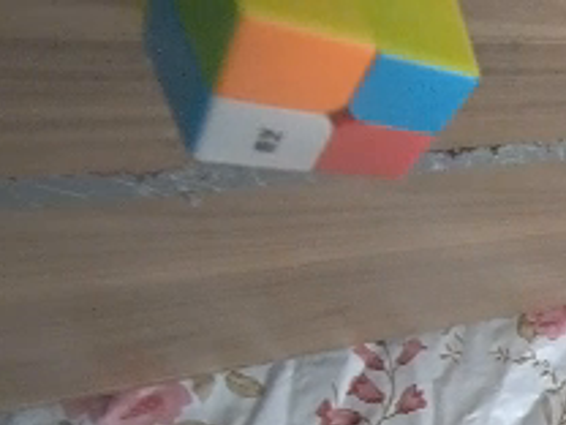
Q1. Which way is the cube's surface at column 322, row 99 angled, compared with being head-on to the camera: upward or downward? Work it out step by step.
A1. Normal (right, down, forward): (0.20, 0.88, -0.43)
Result: downward

